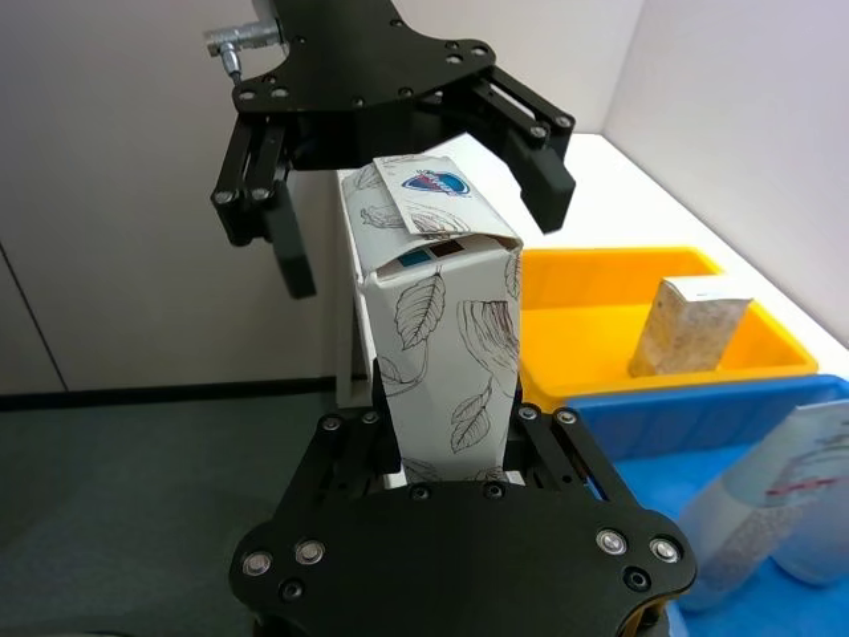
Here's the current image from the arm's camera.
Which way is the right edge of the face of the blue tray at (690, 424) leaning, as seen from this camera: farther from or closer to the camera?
Farther
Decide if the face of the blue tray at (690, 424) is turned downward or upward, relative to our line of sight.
Down
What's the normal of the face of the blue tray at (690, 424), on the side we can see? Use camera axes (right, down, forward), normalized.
[0.22, 0.57, -0.79]
